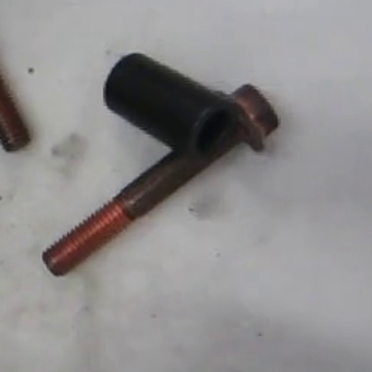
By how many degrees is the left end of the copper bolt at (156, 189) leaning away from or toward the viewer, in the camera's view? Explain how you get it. Ends: left (45, 264); right (274, 109)
Axis, right to left (right, down, forward): (-0.83, 0.56, 0.06)
Result: Away from the viewer by 6 deg
